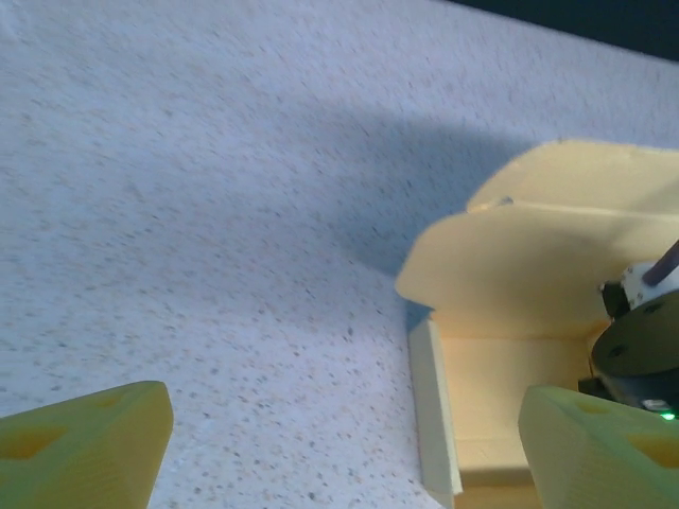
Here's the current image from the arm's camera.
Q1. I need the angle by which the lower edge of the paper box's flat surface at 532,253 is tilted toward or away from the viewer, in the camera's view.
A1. away by 58 deg

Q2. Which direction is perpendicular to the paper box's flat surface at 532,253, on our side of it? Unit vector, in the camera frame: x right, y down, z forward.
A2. x=0.04, y=0.81, z=-0.58

